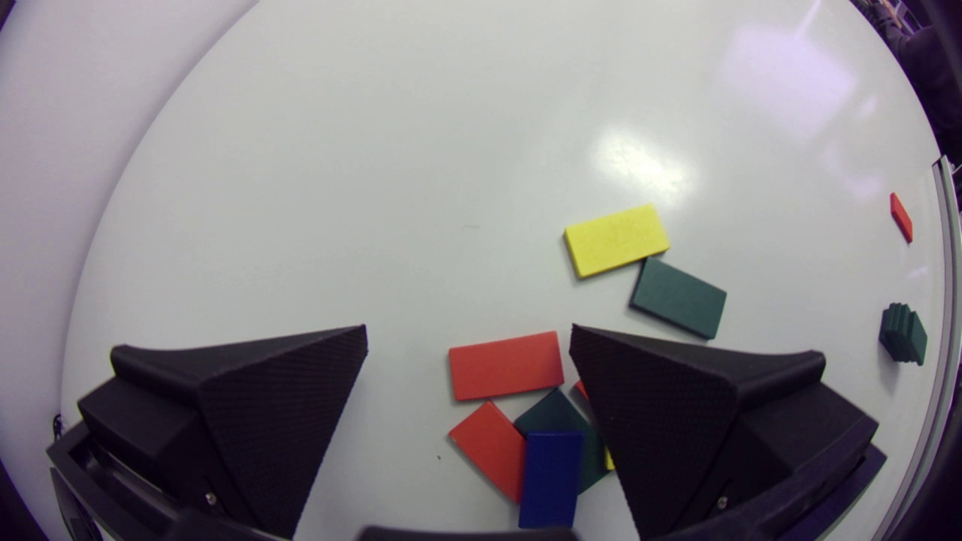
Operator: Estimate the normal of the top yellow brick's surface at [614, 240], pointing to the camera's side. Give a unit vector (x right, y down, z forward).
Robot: (-0.12, -0.21, -0.97)
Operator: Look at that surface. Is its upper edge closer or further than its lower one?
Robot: Further.
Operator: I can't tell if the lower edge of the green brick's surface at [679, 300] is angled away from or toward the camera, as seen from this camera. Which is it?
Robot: Toward.
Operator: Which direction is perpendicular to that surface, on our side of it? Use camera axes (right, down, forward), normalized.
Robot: (-0.11, -0.23, -0.97)
